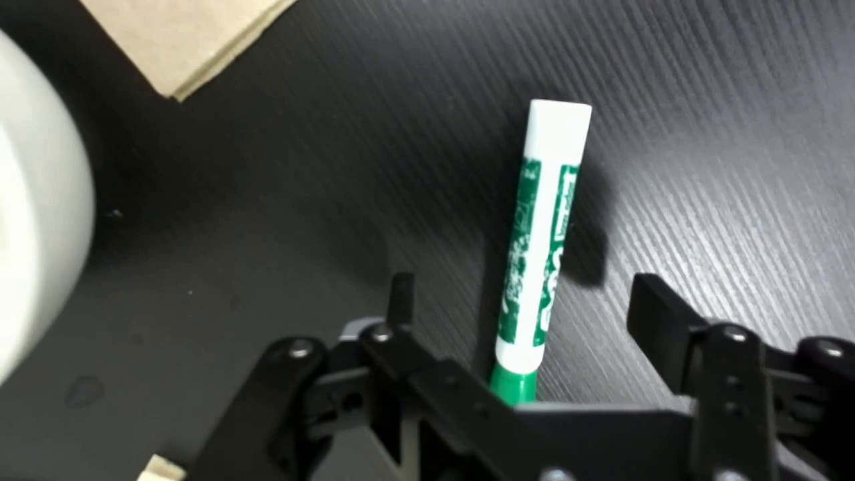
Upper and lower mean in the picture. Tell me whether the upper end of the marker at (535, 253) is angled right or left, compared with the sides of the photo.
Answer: right
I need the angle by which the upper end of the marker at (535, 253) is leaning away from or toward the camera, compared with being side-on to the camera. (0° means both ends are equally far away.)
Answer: 20° toward
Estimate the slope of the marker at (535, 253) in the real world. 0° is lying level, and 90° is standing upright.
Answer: 1°
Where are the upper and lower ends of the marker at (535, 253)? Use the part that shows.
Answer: (560, 101) and (510, 404)
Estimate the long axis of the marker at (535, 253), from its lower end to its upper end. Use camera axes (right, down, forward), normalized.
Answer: x=0.08, y=-0.94, z=-0.32
